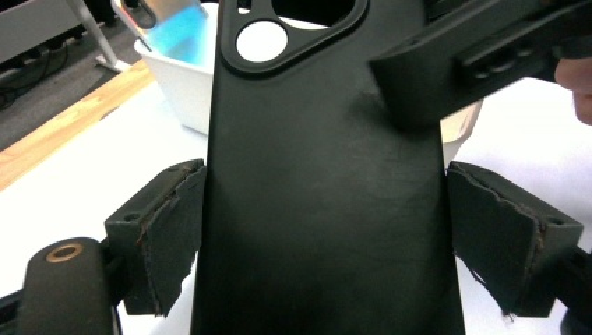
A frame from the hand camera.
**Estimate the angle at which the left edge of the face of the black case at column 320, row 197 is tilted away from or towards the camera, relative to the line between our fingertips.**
0 deg.

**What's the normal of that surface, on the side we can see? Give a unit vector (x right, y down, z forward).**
[-0.01, -0.19, -0.98]

